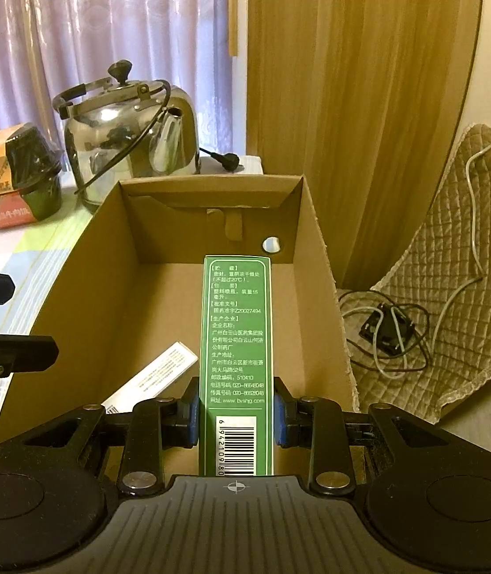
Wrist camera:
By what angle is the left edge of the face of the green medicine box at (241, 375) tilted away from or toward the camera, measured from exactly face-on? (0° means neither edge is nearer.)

1° toward the camera

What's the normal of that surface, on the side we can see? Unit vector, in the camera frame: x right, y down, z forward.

[0.03, -0.36, -0.93]

